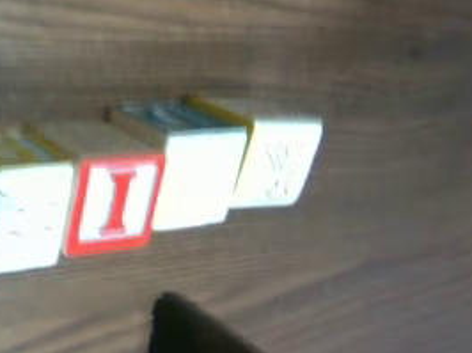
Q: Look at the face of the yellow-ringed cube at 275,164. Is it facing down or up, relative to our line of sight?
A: down
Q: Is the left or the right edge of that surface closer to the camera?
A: the left edge
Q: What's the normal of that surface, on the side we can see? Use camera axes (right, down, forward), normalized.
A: [0.70, 0.40, -0.59]
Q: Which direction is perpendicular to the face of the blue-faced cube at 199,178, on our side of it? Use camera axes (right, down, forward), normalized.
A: [0.71, 0.38, -0.59]
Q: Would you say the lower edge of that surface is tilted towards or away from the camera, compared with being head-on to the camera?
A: away from the camera
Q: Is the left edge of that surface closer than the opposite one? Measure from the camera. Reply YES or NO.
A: YES
